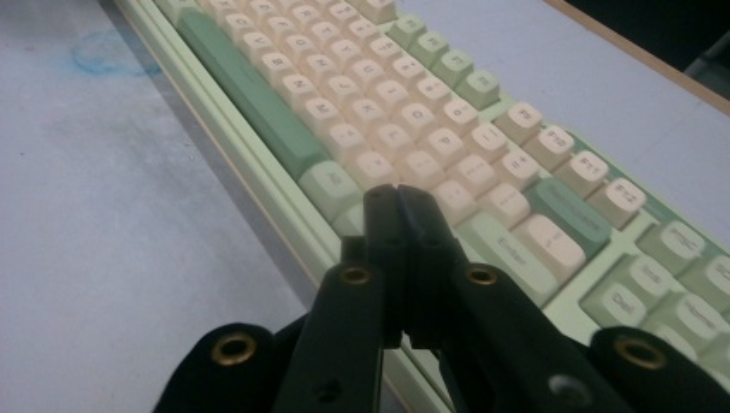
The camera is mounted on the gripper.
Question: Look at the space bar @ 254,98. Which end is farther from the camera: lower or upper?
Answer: Upper.

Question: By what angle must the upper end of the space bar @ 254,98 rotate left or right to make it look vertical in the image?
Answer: Turn it right by 39°.

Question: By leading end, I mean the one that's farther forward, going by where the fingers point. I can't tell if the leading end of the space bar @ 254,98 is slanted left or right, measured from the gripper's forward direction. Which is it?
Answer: Left.

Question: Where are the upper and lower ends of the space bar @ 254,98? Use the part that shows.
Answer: 183,12 and 313,169

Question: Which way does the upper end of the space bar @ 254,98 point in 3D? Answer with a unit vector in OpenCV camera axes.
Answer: (-0.60, -0.71, 0.37)

